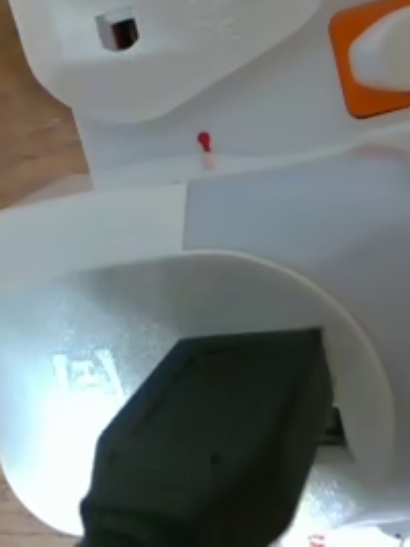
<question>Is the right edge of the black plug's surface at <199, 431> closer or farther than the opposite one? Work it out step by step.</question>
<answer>Normal (right, down, forward): [-0.16, -0.94, -0.29]
Result: closer</answer>
